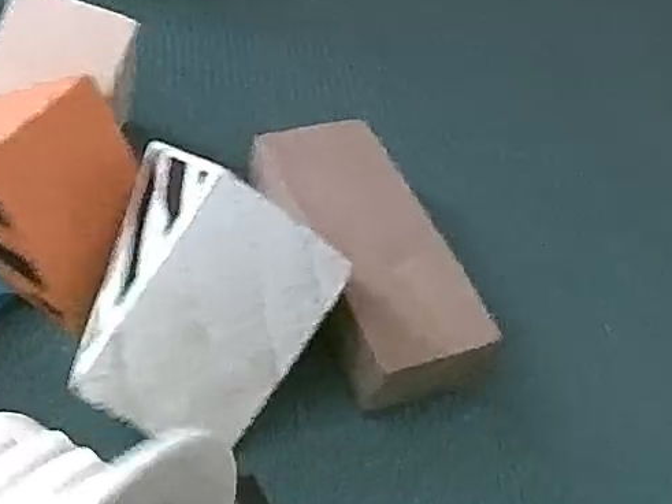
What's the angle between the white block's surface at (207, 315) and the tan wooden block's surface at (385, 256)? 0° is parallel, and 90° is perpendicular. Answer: 46°
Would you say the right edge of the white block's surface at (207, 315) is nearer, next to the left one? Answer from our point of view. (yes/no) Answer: no
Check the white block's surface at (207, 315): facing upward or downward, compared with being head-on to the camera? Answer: down
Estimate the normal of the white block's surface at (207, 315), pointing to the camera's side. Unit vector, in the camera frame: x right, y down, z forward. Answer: [0.41, 0.15, -0.90]
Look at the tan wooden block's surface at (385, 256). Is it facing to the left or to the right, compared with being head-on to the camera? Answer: right
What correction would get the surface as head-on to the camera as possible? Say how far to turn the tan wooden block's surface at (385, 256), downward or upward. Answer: turn it 39° down
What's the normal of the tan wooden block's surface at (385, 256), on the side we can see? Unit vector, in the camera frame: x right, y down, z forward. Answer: [0.24, -0.60, -0.76]
